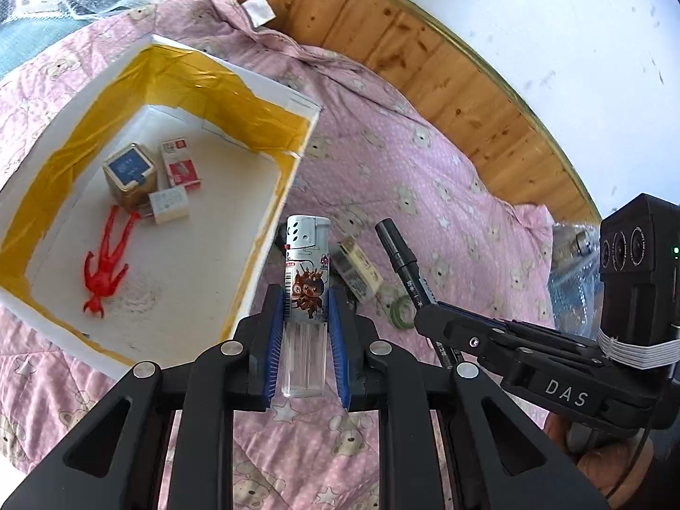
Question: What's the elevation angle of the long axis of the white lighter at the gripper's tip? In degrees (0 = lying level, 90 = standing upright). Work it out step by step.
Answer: Ends: upper 307,215; lower 306,397
Axis, lower to upper (right, down, forward): (-0.01, -1.00, 0.08)
Up: (0.49, -0.33, -0.81)
Result: 15°

